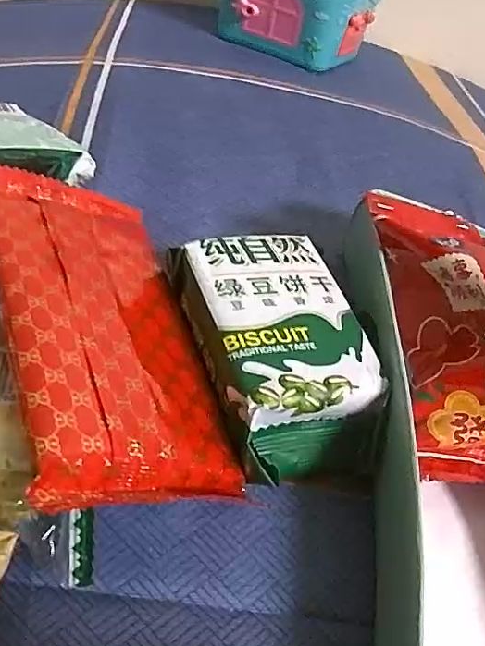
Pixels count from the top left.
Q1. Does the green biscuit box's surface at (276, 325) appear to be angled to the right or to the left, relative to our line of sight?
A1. Right.

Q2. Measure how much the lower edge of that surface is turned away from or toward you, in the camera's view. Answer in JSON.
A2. {"direction": "toward", "degrees": 42}

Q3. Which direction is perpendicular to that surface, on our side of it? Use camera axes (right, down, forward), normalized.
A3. x=0.17, y=-0.66, z=-0.73

